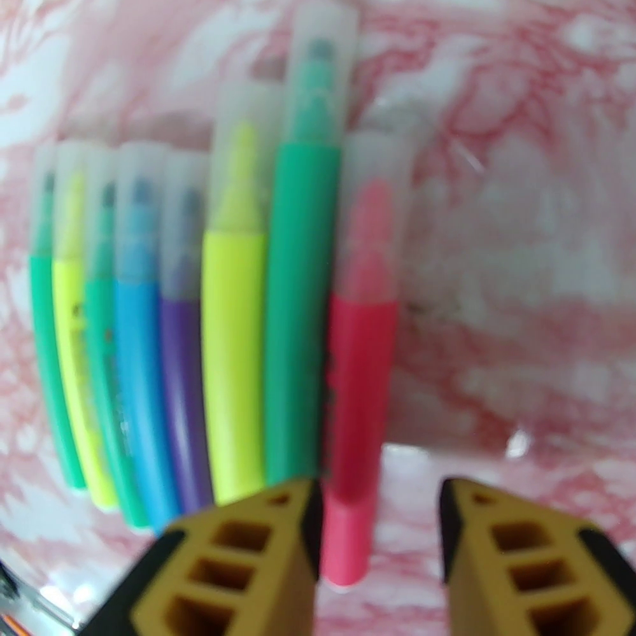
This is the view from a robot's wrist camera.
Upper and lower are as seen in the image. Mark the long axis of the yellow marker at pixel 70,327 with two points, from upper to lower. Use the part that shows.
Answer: 75,141 and 107,509
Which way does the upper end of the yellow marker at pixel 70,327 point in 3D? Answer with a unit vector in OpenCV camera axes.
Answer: x=0.04, y=-0.98, z=-0.22
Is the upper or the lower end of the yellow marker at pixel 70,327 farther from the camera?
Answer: Lower
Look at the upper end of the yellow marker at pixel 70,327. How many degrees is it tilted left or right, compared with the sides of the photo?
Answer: Left by 5 degrees
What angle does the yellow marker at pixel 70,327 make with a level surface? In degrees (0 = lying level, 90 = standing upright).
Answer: 3 degrees
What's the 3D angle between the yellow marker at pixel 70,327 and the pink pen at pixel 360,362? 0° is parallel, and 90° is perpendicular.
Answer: 1 degree
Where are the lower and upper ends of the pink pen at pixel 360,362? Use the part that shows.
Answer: 343,587 and 380,130
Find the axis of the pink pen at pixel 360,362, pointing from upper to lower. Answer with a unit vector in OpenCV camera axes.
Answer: x=-0.06, y=0.98, z=0.21
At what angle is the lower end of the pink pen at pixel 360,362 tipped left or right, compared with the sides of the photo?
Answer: Left by 5 degrees
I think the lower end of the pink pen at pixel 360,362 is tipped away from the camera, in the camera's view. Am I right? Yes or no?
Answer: Yes
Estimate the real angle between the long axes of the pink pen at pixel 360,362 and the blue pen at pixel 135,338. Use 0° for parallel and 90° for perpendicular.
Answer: 0 degrees
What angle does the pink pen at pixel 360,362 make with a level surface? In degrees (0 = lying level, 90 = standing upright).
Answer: 4 degrees
